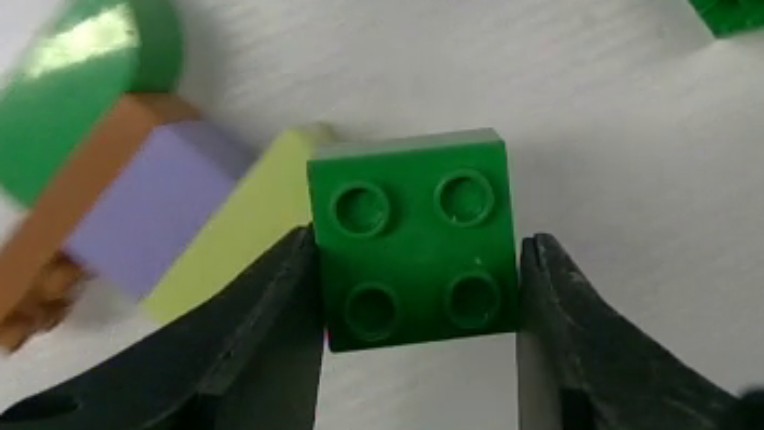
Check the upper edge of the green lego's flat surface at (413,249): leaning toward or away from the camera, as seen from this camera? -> Toward.
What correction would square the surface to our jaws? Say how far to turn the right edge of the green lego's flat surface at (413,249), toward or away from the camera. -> Turn it 4° toward the camera.
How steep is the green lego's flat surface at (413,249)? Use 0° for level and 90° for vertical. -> 4°.
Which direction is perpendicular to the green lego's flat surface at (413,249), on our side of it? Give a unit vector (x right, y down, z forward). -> x=-0.01, y=0.18, z=-0.98
